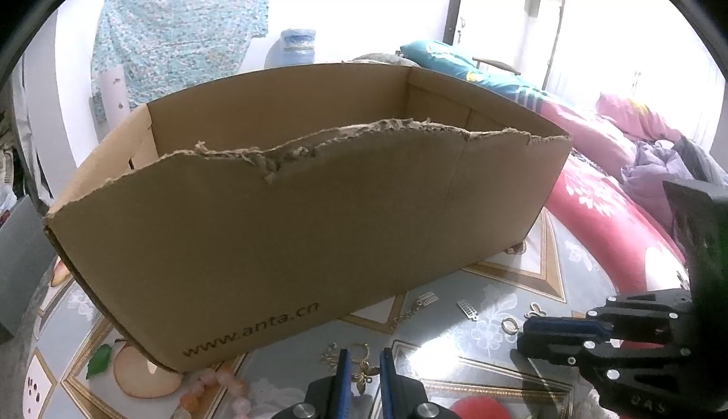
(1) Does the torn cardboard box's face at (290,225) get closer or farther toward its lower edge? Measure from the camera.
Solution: Farther
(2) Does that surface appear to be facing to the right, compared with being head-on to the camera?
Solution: Yes
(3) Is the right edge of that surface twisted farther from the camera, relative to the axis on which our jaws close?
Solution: Yes
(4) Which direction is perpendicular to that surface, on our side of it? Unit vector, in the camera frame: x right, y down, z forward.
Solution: x=0.46, y=0.56, z=-0.69
